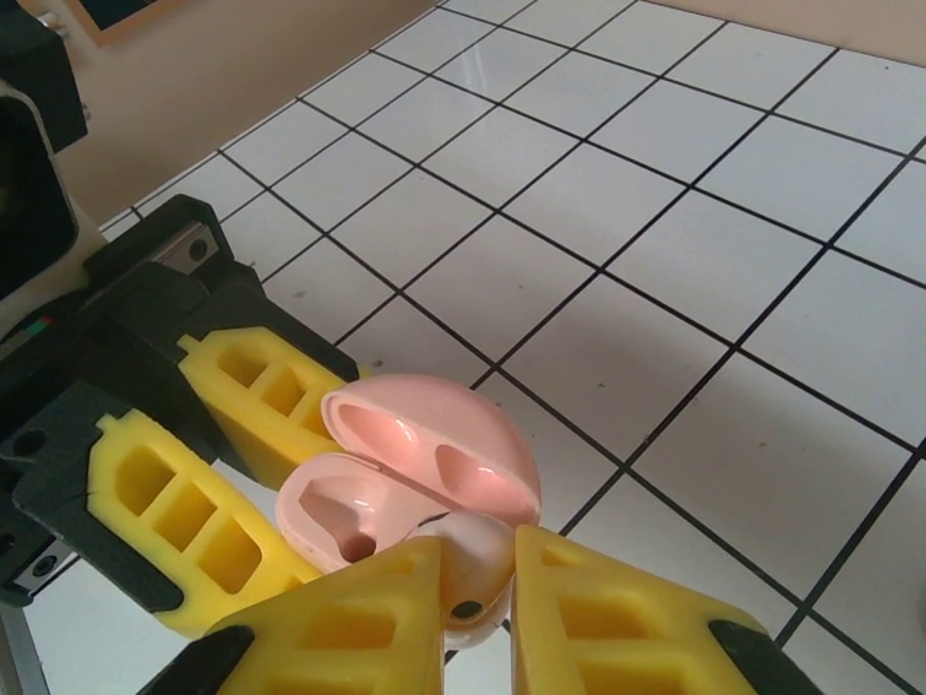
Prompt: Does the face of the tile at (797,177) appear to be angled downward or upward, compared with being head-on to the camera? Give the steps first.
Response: Normal (right, down, forward): (-0.21, -0.56, -0.80)
Result: Upward.

